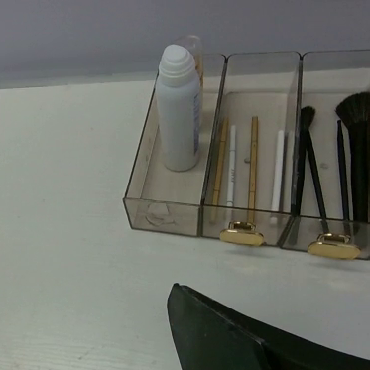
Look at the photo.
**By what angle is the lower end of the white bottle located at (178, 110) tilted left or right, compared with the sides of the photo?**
1 degree right

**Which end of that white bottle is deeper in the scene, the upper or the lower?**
lower

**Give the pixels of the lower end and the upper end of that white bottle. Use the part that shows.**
(179, 171) and (177, 43)

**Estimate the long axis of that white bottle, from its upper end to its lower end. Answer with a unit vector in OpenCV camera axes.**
(0.01, 0.61, 0.79)

